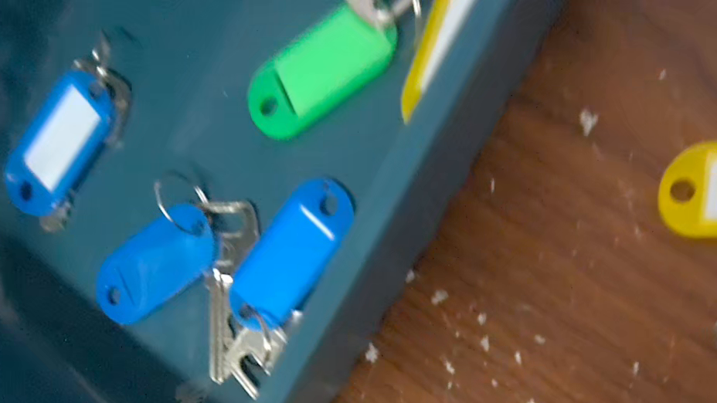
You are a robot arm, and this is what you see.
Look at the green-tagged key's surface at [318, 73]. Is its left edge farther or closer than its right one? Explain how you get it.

Normal (right, down, forward): x=-0.28, y=-0.27, z=-0.92
Result: farther

